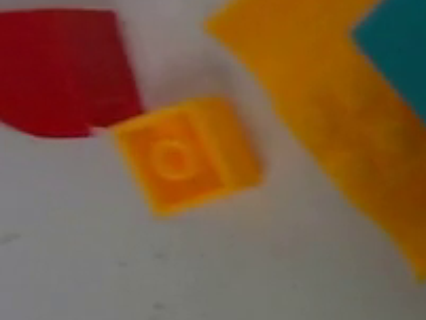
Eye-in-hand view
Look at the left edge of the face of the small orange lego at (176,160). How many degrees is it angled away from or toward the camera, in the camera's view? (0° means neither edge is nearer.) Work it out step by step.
Normal (right, down, forward): [-0.47, 0.19, -0.86]
Result: 30 degrees away.
